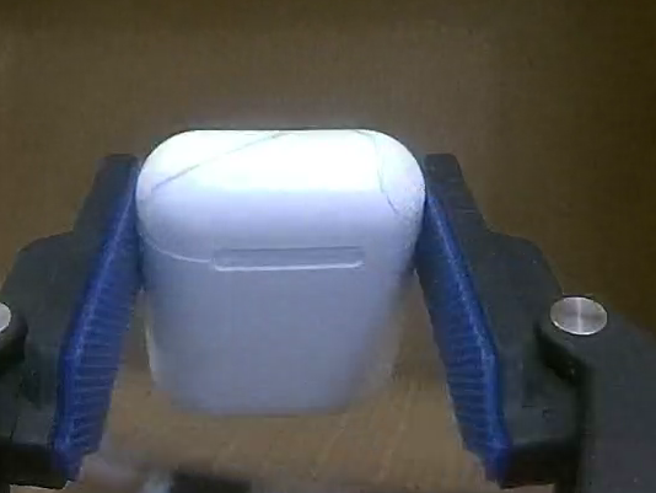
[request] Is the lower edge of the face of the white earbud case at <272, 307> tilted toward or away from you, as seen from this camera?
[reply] away
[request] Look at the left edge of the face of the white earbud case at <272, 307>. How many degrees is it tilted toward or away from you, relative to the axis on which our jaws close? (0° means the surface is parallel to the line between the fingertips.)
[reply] 2 degrees toward
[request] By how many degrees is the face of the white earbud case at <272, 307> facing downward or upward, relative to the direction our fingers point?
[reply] 7 degrees down
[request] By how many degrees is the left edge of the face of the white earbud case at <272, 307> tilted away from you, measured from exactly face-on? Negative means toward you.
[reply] -2
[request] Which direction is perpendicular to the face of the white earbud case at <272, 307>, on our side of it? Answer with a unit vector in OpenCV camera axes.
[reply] [0.08, 0.66, -0.75]
